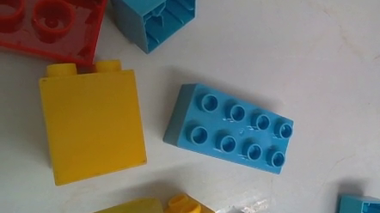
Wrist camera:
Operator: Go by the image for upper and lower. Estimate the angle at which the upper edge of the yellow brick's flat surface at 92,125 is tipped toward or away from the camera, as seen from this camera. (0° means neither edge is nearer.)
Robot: toward by 3°
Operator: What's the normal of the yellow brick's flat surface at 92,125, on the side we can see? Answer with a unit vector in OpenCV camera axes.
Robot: x=0.37, y=0.01, z=-0.93
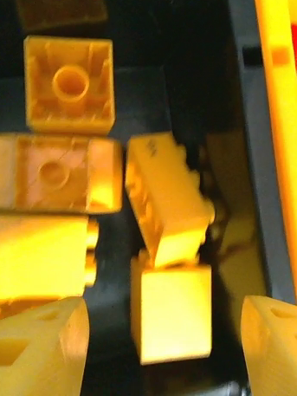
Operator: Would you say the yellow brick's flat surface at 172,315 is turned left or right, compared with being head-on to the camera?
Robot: right
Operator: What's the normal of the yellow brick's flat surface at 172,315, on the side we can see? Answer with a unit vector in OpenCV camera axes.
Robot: x=0.17, y=0.04, z=-0.98
